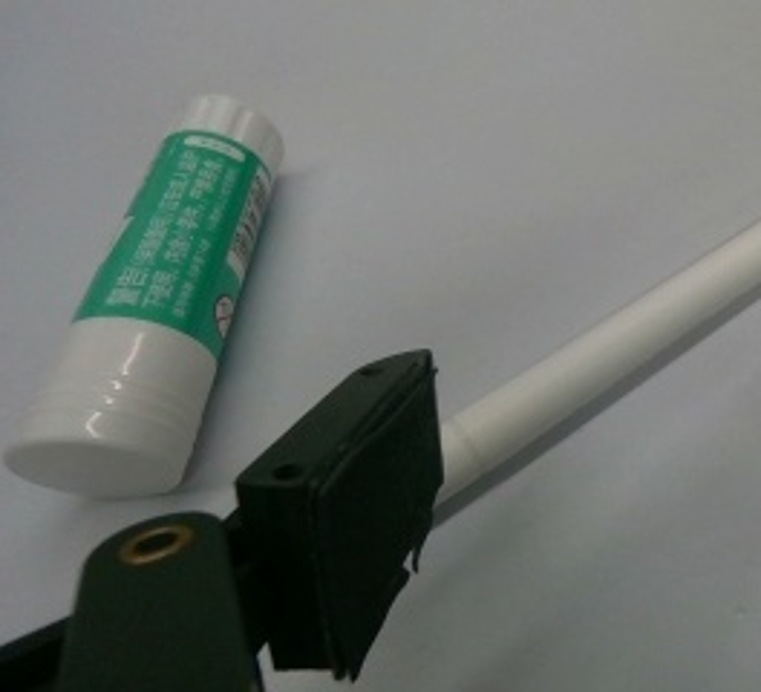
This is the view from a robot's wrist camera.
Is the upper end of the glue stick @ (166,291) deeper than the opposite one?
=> Yep
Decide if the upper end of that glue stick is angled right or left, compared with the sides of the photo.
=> Right
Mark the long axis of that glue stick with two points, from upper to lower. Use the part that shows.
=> (239,103) and (86,495)
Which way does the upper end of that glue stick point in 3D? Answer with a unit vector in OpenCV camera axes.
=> (0.11, -0.83, 0.55)
